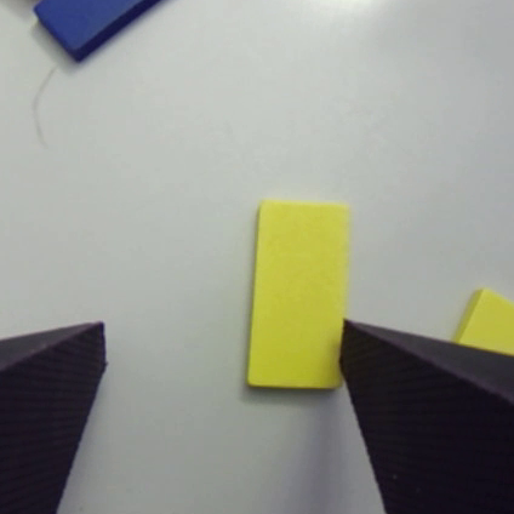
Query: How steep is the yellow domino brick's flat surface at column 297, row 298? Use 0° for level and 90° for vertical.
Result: 1°.
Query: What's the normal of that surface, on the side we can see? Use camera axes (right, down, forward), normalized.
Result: (0.04, -0.13, -0.99)
